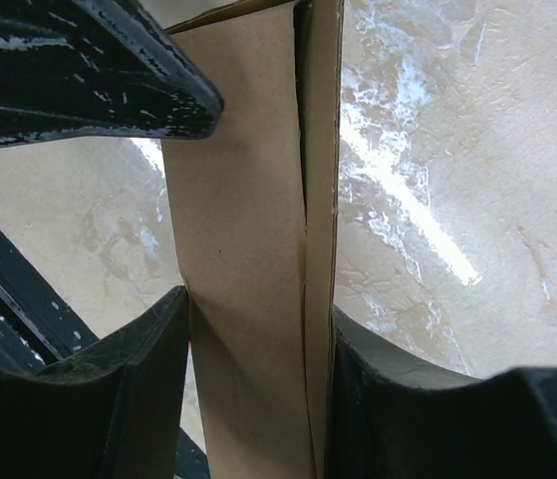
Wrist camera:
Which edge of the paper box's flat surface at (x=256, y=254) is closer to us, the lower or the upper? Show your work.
Normal (right, down, forward): x=-0.34, y=0.25, z=-0.91
Result: upper
